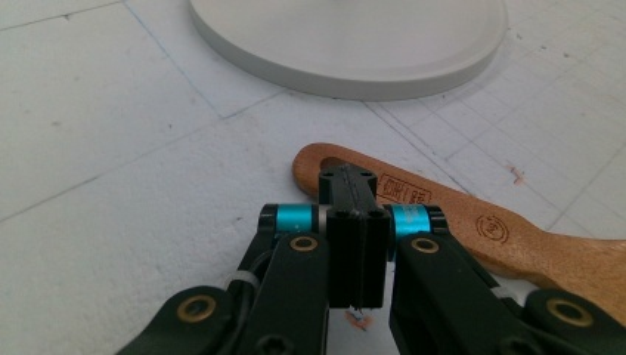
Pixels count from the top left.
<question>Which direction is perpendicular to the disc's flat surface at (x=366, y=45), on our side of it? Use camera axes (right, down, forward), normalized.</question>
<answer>x=0.08, y=-0.57, z=-0.82</answer>
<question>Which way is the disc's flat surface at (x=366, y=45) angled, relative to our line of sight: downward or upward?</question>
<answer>Up.</answer>
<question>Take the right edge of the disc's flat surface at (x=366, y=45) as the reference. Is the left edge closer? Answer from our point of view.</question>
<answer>Yep.</answer>
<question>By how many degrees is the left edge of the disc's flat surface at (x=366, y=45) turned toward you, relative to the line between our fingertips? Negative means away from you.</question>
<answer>5</answer>
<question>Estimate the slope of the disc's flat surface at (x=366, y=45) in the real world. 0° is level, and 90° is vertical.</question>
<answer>0 deg.</answer>
